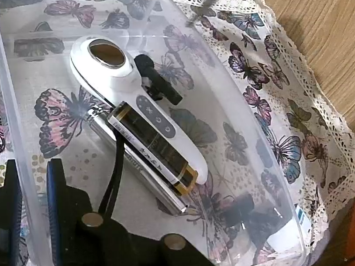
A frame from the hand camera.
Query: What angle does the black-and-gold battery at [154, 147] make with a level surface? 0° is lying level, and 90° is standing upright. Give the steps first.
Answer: Ends: upper [114, 107]; lower [192, 188]
Axis, lower to upper (right, down, forward): (-0.72, -0.69, -0.09)
Up: (0.52, -0.47, -0.71)
Result: 1 deg
